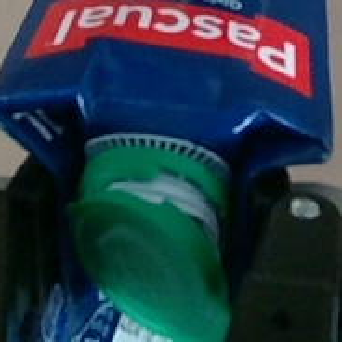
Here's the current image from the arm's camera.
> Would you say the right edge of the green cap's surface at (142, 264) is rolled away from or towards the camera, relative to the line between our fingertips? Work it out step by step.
Normal (right, down, forward): (-0.40, 0.64, -0.66)
Line between the fingertips: (1.00, -0.01, -0.06)
Result: Towards.
